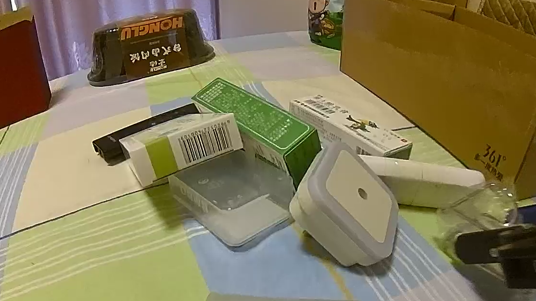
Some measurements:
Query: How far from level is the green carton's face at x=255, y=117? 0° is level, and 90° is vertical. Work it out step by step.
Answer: Normal (right, down, forward): [-0.26, -0.66, -0.71]
Up: [-0.01, -0.86, -0.51]
Result: 22 deg
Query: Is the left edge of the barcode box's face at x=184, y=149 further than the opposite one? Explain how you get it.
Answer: Normal (right, down, forward): [0.43, 0.06, -0.90]
Result: no
